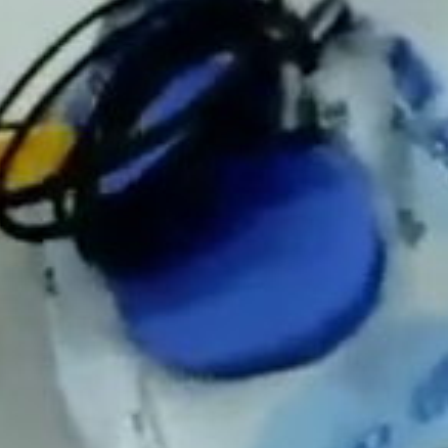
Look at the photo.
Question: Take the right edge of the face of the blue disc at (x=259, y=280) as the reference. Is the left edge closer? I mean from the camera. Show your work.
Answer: Normal (right, down, forward): (-0.58, -0.39, -0.72)
Result: no

